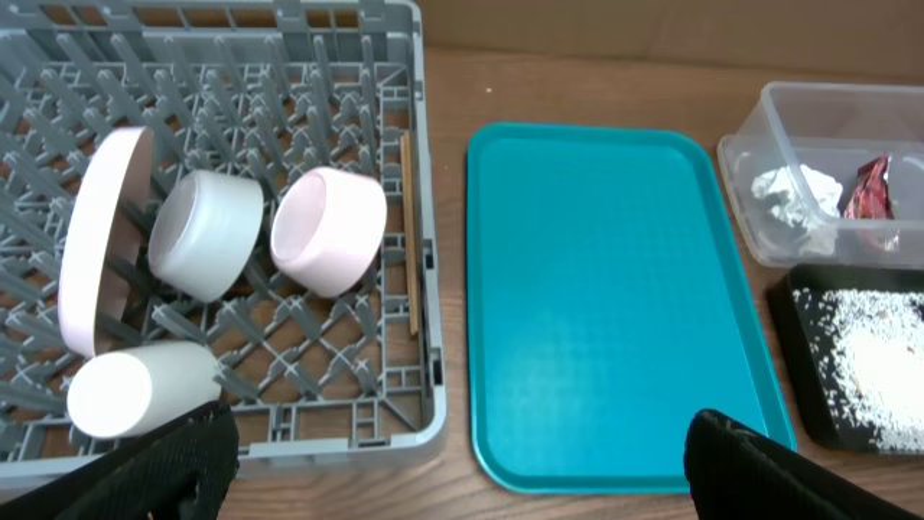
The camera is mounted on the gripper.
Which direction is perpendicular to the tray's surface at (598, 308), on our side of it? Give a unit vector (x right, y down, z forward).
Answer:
(0.07, -0.45, -0.89)
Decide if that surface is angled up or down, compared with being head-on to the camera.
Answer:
up
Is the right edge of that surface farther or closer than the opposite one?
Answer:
farther
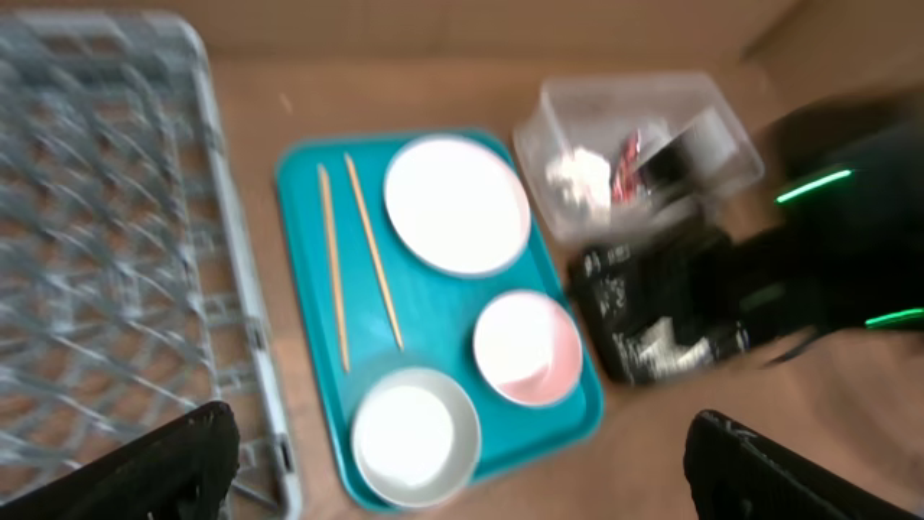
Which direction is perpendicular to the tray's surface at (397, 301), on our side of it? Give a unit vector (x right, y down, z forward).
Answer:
(0.30, -0.39, -0.87)
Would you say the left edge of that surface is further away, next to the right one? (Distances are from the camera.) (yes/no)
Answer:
no
